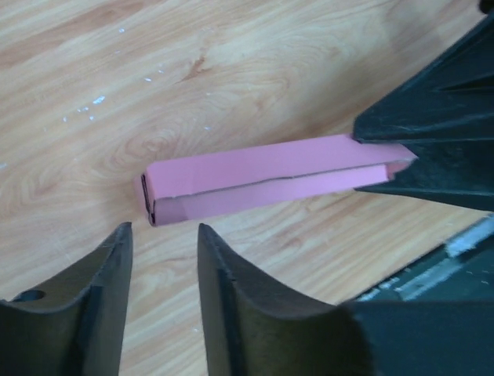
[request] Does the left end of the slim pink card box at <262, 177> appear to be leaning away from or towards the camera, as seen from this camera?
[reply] towards the camera
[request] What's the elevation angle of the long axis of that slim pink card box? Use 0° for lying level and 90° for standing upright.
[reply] 3°
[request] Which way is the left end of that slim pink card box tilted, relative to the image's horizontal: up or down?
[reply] down
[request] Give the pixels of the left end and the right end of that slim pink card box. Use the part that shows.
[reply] <137, 199> and <414, 151>
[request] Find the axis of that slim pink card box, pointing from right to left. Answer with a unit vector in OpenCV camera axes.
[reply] [-0.90, 0.16, -0.41]
